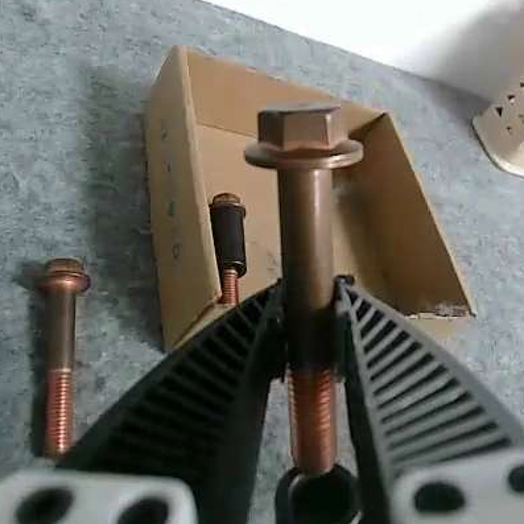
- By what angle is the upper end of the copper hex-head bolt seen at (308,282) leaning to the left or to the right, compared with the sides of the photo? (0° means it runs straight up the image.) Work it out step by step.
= Ends: upper (302,104); lower (315,473)
Result: 2 deg left
